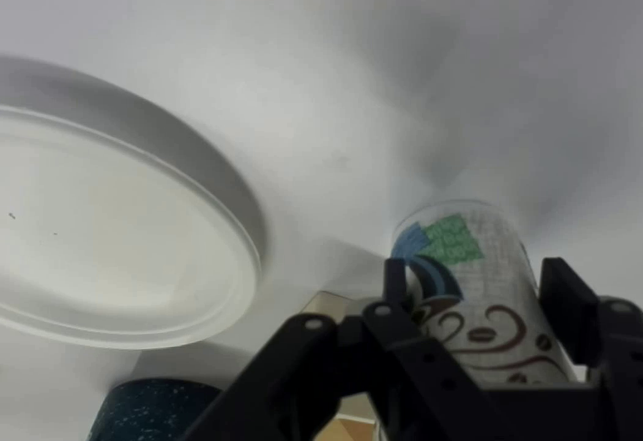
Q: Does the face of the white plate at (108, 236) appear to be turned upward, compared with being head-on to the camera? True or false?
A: false
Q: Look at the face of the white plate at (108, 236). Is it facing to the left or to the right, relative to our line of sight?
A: left
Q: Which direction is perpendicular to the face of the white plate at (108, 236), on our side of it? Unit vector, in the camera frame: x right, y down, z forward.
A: (-0.09, 0.71, -0.70)
